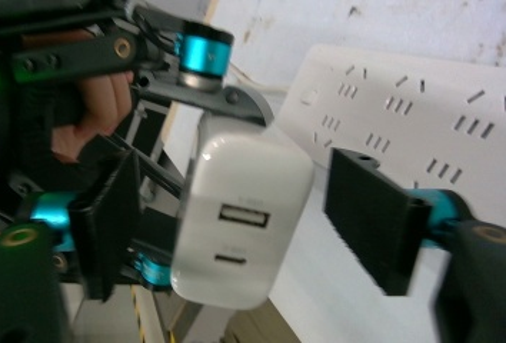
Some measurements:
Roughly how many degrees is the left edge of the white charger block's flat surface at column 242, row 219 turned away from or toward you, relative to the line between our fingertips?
2° away.
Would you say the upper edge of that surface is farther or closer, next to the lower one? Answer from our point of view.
Closer.
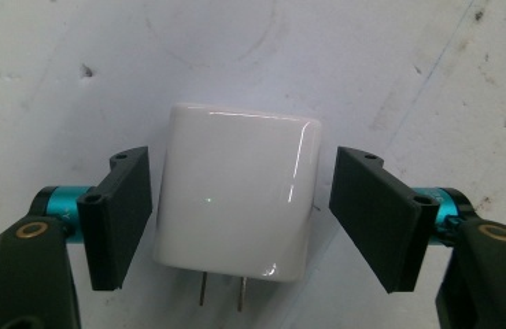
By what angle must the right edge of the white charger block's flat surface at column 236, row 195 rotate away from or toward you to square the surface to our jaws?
Turn it 1° away from me.
